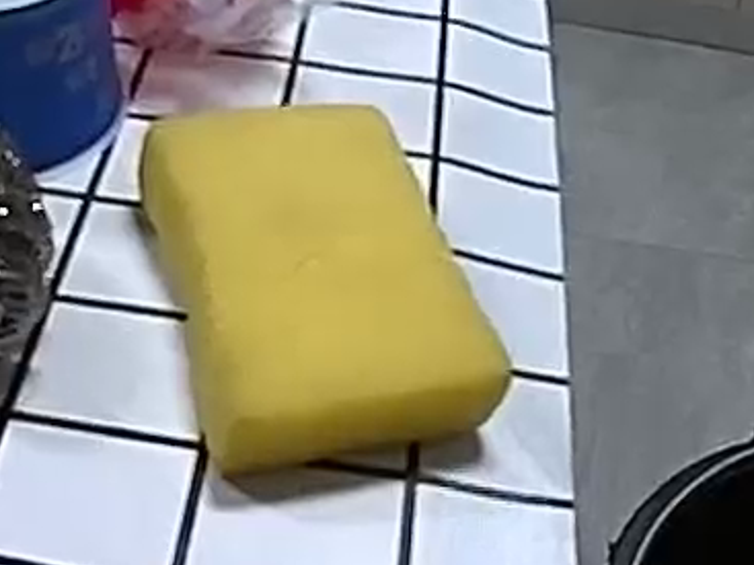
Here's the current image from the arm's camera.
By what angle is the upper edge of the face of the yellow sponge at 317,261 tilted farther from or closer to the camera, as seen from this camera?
farther by 45°

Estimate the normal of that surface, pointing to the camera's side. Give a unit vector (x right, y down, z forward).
[0.13, -0.69, -0.71]

